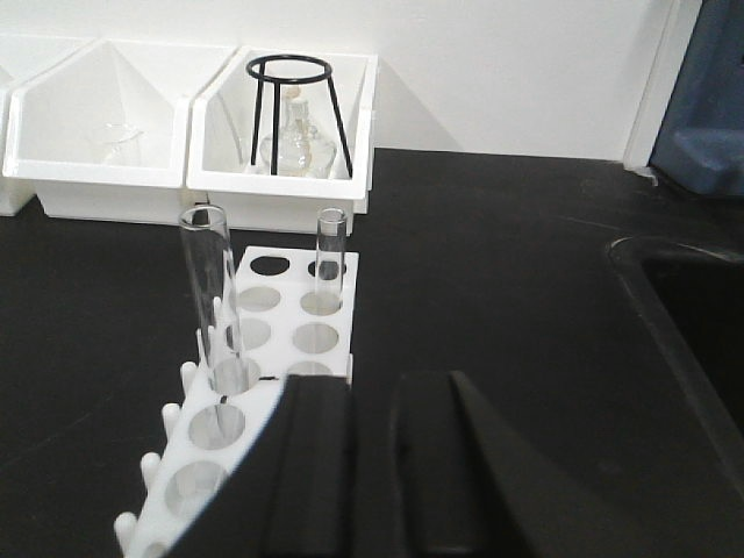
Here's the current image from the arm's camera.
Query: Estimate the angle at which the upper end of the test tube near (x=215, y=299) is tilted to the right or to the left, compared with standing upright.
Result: 1 degree to the left
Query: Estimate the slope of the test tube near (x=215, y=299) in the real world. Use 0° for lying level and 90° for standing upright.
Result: 88 degrees
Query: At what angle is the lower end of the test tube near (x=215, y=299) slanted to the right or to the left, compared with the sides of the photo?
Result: 9 degrees to the right
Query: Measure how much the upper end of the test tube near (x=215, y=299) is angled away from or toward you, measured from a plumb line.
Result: 2 degrees away from me
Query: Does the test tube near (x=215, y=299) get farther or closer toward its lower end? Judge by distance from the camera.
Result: Farther
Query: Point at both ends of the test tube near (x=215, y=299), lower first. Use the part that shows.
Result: (x=229, y=395) and (x=200, y=204)
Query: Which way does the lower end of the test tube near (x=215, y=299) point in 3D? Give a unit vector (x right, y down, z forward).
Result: [-0.02, 0.82, 0.57]
